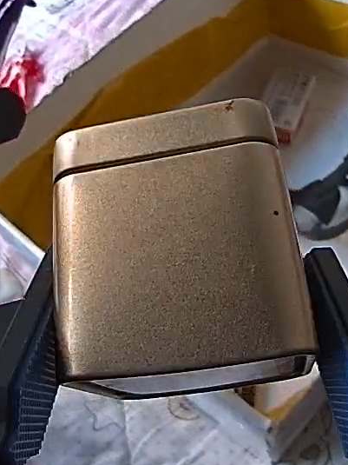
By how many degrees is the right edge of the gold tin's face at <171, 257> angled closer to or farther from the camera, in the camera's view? closer to the camera by 12 degrees
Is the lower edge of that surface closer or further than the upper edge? closer
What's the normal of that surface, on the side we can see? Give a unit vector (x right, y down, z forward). [-0.20, -0.29, -0.94]
